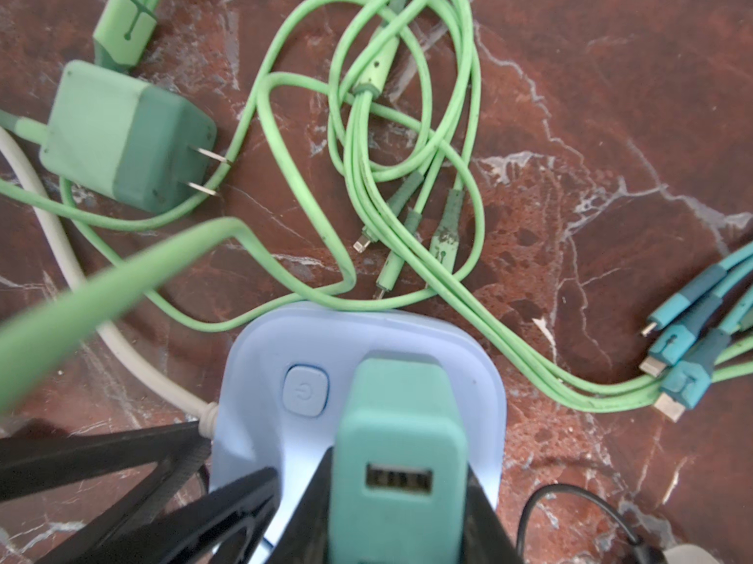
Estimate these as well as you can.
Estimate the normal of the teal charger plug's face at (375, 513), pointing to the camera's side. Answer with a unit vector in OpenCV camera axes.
x=-0.07, y=-0.01, z=-1.00
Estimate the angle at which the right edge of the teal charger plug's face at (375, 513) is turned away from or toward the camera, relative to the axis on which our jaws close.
toward by 2°
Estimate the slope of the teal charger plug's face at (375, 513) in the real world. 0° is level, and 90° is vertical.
4°
